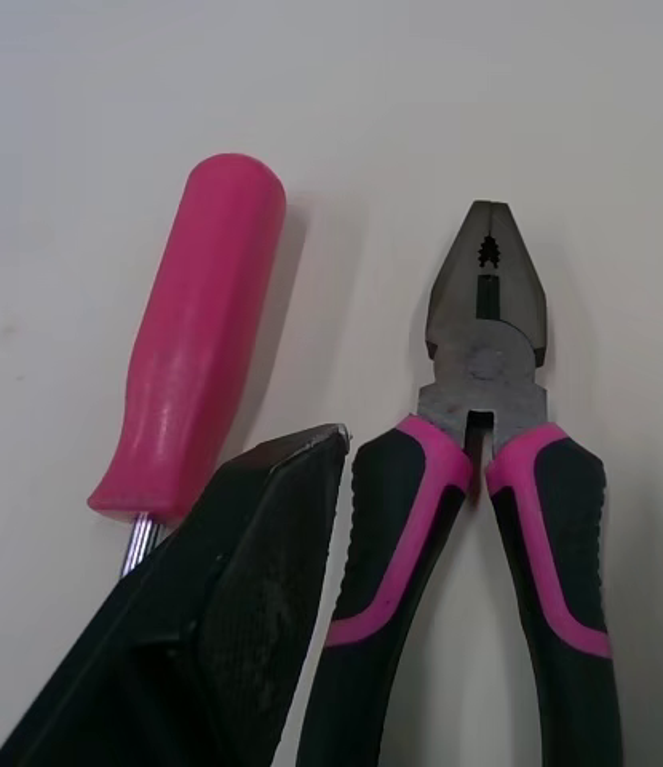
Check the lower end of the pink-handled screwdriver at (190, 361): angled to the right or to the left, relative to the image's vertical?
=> to the left
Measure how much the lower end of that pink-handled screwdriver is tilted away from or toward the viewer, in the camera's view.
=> toward the viewer by 20°
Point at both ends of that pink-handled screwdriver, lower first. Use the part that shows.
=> (126, 576) and (252, 158)
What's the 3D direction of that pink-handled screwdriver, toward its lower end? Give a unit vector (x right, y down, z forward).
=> (-0.19, 0.93, -0.33)
